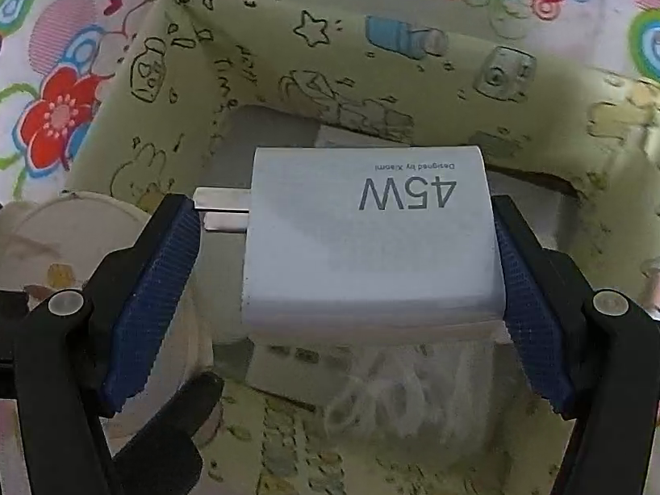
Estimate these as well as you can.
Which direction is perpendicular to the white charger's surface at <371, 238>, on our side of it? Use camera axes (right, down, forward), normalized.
(-0.02, -0.27, -0.96)

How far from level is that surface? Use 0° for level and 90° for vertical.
11°.

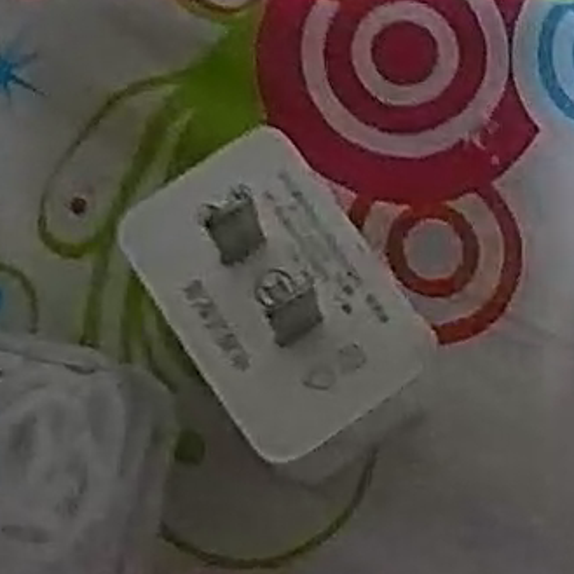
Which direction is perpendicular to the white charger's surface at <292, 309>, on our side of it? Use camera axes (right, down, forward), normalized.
(-0.06, -0.26, -0.96)

